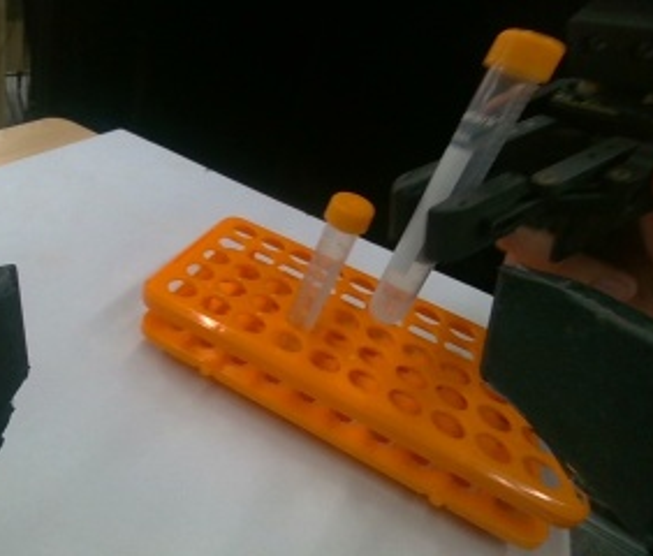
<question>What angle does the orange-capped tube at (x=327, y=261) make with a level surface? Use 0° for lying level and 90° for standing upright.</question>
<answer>84°</answer>
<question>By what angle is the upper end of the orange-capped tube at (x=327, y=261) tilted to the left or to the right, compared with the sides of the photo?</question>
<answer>23° right</answer>
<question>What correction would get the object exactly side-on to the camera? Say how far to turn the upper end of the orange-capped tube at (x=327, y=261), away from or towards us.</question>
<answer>Turn it 36° away from us</answer>
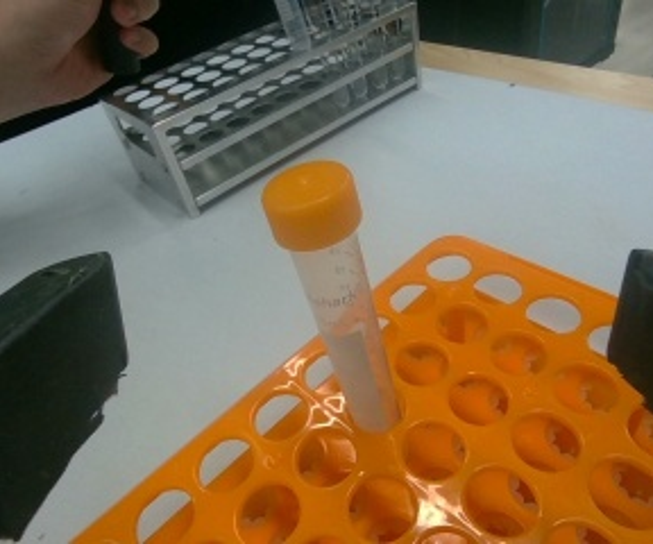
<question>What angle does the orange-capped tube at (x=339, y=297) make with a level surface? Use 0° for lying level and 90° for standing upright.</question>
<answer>86°</answer>
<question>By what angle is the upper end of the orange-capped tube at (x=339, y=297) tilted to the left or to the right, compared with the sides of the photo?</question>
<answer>18° left</answer>
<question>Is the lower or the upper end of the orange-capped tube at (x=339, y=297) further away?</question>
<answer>Lower</answer>
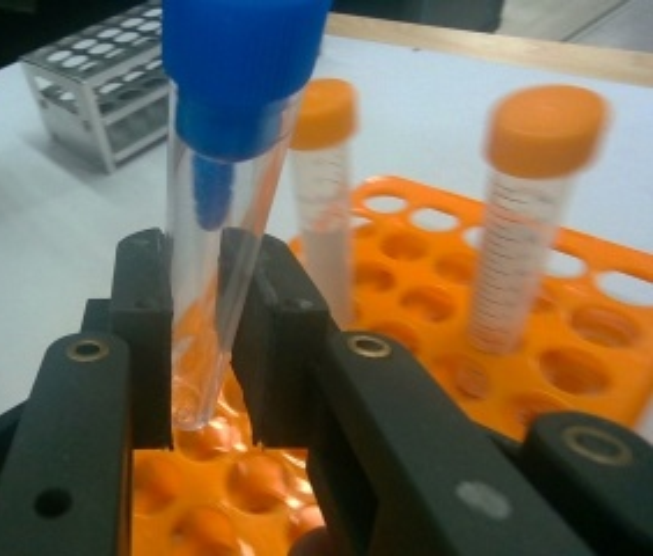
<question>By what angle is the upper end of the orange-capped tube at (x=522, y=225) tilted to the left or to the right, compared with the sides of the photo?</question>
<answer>14° right</answer>
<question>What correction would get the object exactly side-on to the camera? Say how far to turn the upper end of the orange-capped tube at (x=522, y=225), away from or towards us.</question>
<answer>Turn it 47° away from us</answer>
